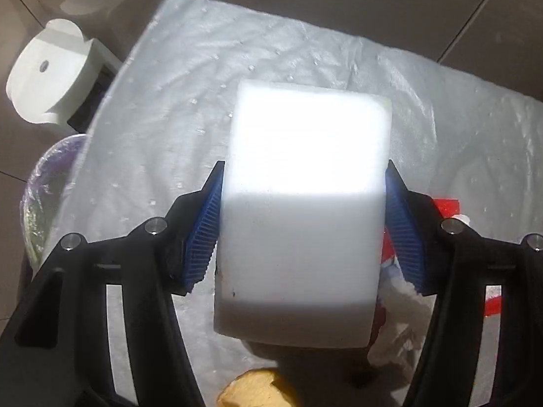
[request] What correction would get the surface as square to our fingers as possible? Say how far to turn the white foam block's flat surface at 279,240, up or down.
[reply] Turn it down by 35°
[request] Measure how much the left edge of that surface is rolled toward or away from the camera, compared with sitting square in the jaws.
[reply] Toward the camera by 1°
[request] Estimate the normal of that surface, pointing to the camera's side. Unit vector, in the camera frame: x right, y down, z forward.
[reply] [-0.07, 0.02, -1.00]
